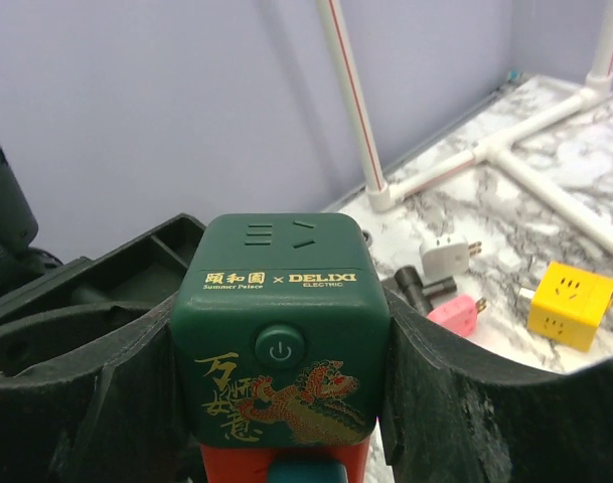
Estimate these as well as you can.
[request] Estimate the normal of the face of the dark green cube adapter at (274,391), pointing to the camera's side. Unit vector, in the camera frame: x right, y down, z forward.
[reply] (0.05, 0.40, -0.92)
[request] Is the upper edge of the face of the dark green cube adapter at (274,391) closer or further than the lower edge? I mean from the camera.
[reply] closer
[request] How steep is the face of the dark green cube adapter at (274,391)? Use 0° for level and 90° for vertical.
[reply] 68°
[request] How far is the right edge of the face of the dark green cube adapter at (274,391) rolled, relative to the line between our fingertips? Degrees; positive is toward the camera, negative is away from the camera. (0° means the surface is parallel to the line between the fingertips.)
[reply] -2
